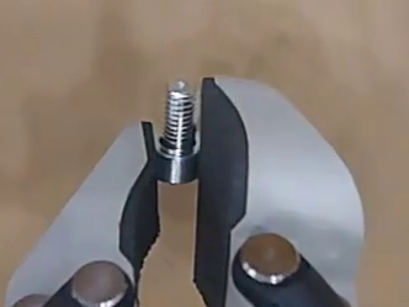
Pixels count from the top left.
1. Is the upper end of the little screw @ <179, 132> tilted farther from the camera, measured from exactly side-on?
yes
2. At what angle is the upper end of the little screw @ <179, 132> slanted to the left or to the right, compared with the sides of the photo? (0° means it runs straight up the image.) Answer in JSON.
{"direction": "right", "degrees": 4}
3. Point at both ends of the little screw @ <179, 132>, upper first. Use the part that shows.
<182, 80> and <175, 185>
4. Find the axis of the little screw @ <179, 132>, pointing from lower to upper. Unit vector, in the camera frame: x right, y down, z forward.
(0.03, -0.88, 0.47)
